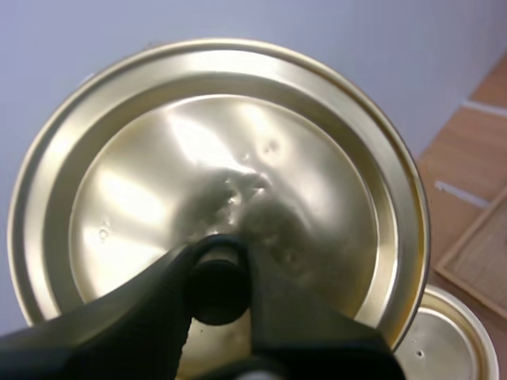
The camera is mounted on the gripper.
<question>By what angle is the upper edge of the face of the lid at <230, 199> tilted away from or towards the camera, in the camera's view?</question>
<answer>Towards by 5 degrees</answer>
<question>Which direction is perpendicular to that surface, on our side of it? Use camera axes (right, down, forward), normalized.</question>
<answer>(0.01, 0.05, -1.00)</answer>
